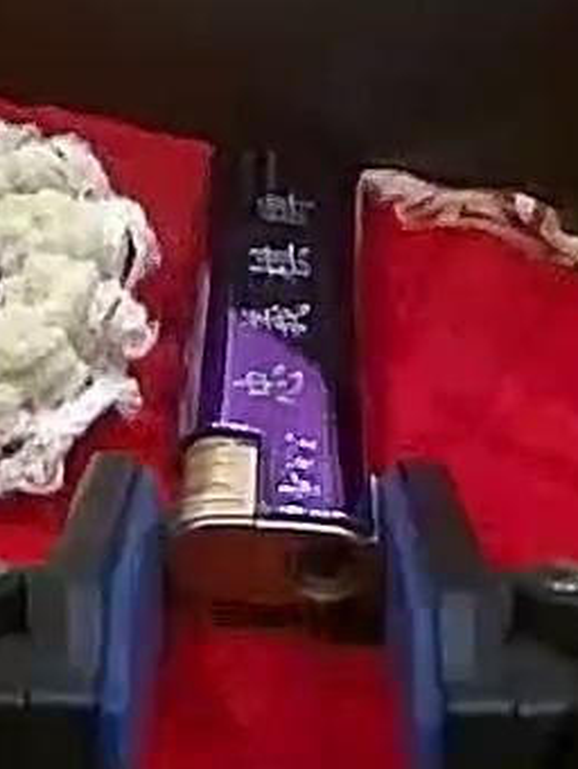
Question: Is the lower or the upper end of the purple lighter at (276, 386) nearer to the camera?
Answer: the lower end

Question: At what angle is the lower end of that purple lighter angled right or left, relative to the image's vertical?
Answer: left by 2 degrees

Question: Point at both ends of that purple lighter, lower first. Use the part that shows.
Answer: (269, 623) and (283, 148)

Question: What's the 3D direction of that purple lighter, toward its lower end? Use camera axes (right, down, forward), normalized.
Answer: [-0.01, 0.50, -0.87]

